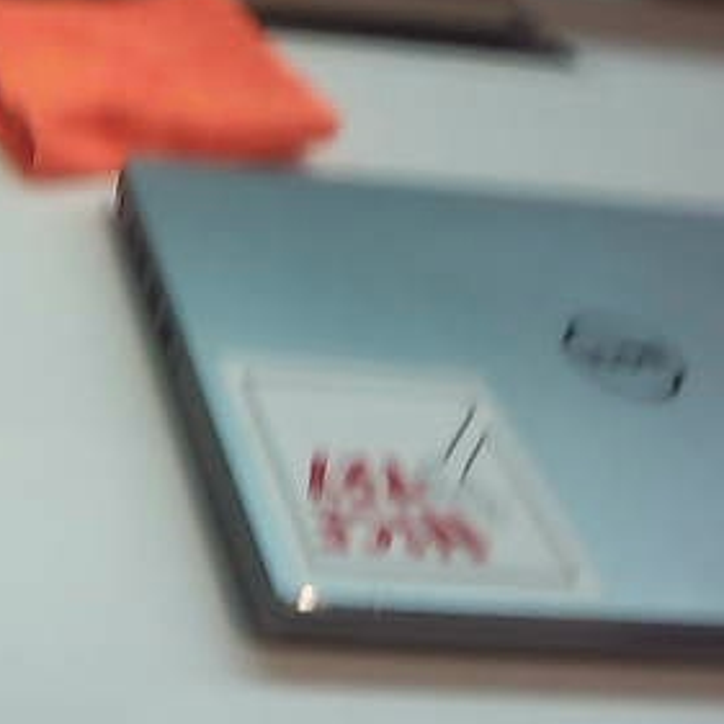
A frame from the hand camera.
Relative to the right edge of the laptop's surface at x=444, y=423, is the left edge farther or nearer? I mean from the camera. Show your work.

Normal (right, down, forward): x=0.33, y=-0.76, z=-0.56
Result: nearer

